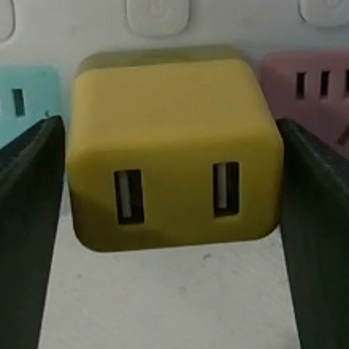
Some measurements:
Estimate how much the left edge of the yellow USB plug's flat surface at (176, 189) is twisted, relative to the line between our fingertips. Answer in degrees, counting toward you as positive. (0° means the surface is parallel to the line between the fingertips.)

5

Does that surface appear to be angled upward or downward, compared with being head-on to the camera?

Down.

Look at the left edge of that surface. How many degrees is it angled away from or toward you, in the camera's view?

6 degrees toward.

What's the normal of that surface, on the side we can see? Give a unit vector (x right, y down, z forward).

(0.09, 0.51, -0.85)

